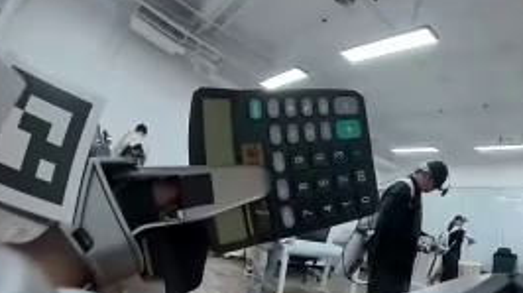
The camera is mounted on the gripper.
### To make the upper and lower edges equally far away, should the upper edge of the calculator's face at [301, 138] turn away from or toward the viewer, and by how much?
turn it toward the viewer by 6°

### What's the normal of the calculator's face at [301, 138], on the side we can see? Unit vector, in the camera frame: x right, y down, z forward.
x=0.04, y=-0.08, z=-1.00

